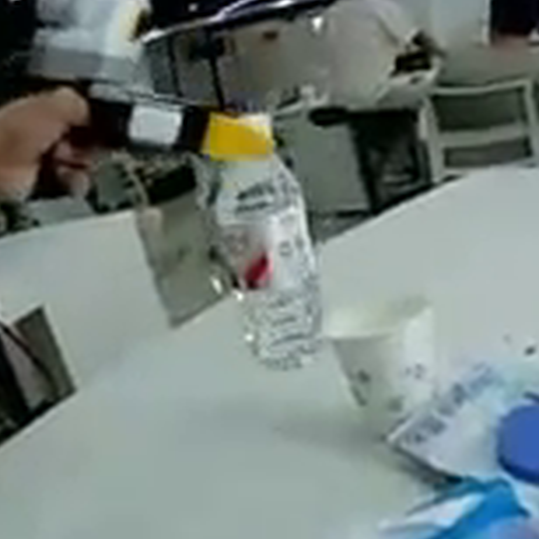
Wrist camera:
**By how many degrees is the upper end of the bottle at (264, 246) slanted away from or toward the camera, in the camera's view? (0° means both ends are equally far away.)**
12° toward the camera

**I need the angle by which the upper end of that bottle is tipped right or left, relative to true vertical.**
0°

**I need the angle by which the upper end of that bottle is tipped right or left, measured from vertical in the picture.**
15° left

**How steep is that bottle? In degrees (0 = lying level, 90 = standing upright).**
90°

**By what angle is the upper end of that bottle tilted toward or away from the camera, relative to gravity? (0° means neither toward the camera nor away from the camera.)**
0°

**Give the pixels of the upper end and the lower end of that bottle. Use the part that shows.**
(235, 128) and (300, 364)

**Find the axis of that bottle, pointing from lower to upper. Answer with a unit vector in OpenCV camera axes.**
x=-0.29, y=-0.93, z=-0.24

